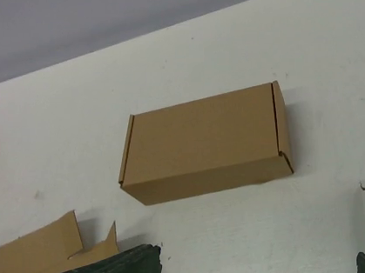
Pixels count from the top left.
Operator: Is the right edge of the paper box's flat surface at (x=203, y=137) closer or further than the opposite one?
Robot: closer
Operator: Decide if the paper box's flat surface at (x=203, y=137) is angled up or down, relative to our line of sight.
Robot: up
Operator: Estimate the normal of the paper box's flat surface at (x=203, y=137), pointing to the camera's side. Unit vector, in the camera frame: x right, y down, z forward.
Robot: (-0.46, -0.43, -0.78)
